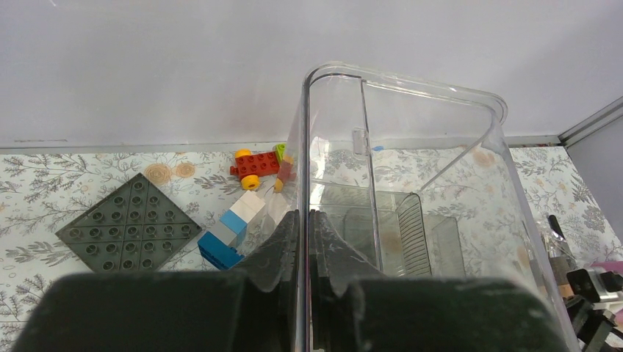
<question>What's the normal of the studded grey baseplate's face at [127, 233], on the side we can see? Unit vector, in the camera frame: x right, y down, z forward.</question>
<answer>[0.23, -0.44, -0.87]</answer>
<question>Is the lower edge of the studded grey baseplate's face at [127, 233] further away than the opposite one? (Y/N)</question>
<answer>N</answer>
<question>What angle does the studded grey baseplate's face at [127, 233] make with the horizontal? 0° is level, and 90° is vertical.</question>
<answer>2 degrees.</answer>
